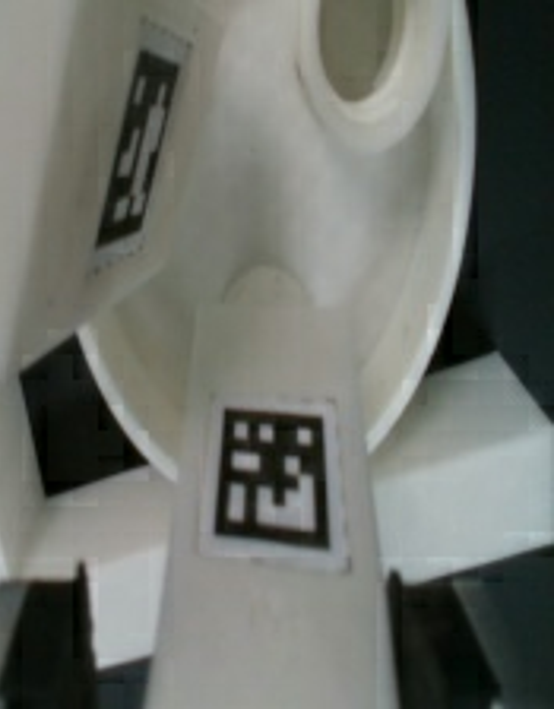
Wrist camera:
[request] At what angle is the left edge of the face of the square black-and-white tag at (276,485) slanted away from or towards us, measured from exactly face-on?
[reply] Away by 3°
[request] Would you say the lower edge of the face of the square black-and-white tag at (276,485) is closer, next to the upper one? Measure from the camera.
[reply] Yes
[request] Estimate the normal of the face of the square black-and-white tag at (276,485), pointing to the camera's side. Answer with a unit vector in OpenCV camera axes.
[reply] x=-0.04, y=-0.73, z=-0.68
